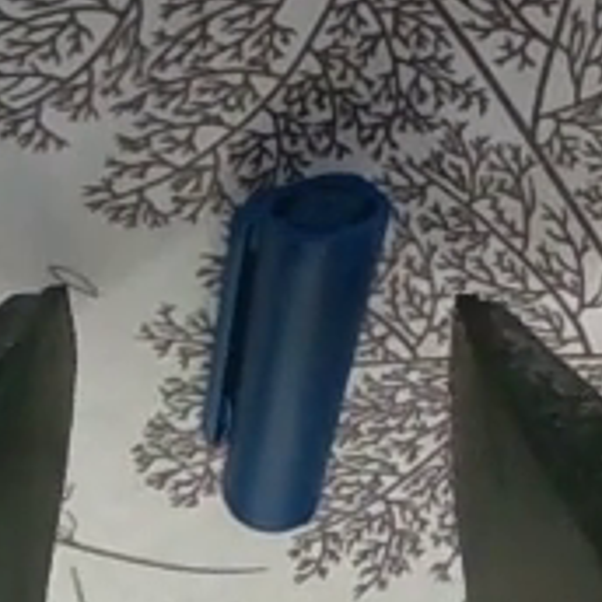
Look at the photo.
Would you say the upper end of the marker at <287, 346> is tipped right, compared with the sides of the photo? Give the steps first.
Ends: upper <315, 169>; lower <258, 529>
Result: Yes.
